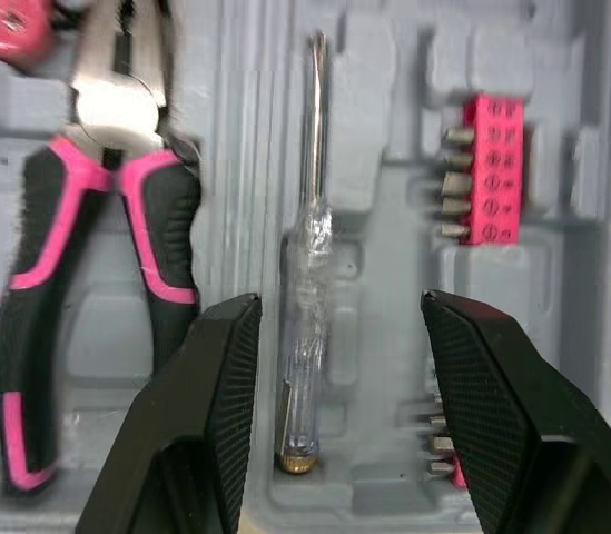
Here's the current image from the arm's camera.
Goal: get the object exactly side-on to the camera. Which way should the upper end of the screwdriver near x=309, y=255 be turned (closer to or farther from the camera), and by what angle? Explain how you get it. Ends: upper x=320, y=32; lower x=297, y=473
Axis, lower to upper (right, down, forward): [0.05, -1.00, -0.05]
Result: Turn it 2 deg farther from the camera.
